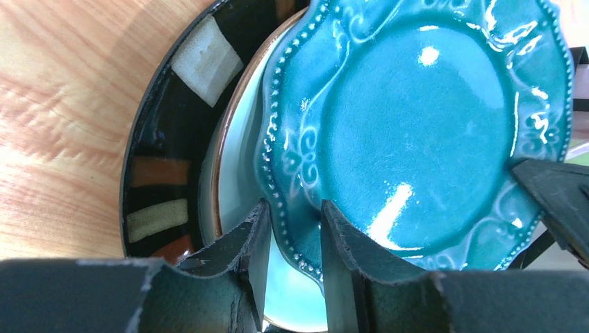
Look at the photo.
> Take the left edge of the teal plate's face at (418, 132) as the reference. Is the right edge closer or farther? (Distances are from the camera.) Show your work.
Normal (right, down, forward): x=0.35, y=0.17, z=-0.92
Result: farther
